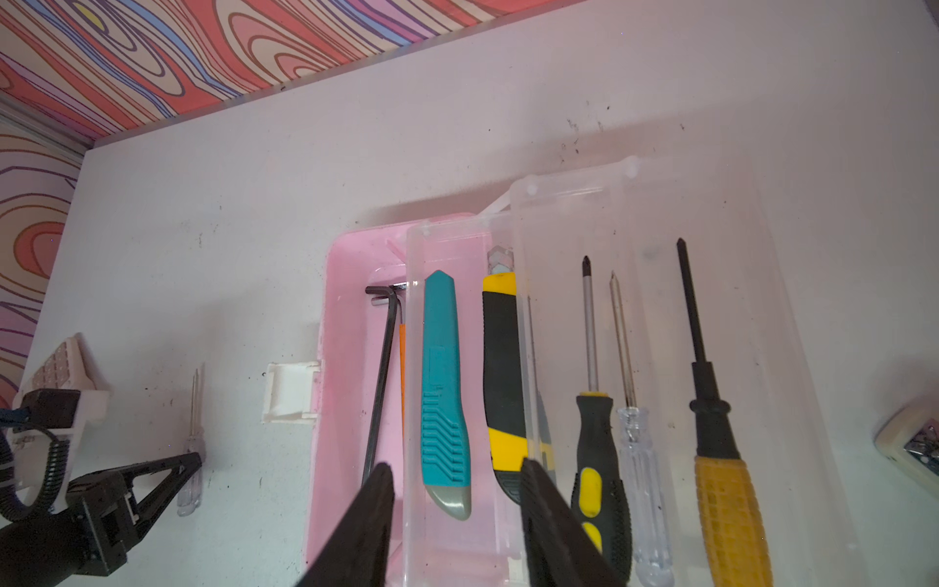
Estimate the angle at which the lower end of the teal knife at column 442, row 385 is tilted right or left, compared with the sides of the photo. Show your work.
Ends: lower column 446, row 521; upper column 438, row 270
Result: Right by 2°.
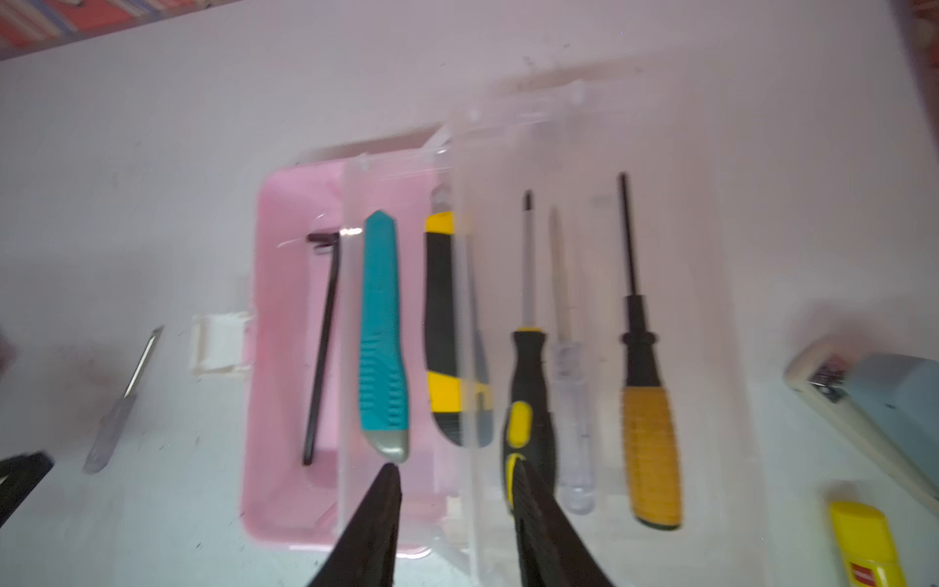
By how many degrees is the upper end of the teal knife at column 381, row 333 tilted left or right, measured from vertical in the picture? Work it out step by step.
Ends: upper column 379, row 210; lower column 384, row 465
Result: Left by 1°.
